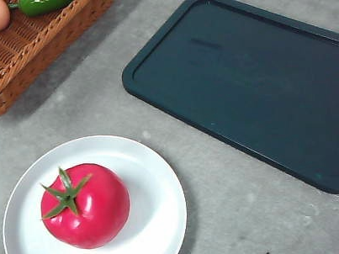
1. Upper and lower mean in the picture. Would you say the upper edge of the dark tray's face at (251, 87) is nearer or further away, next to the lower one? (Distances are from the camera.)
further away
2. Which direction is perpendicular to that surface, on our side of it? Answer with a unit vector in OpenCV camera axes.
x=-0.08, y=-0.57, z=-0.82
